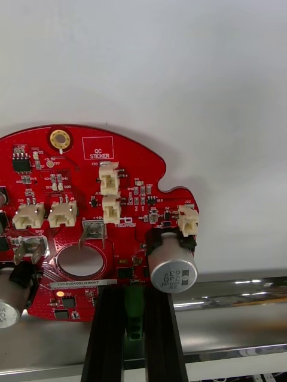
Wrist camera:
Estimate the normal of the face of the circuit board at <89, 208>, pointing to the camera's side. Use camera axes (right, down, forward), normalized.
[0.10, 0.44, -0.89]
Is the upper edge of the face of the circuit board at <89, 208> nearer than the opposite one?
yes
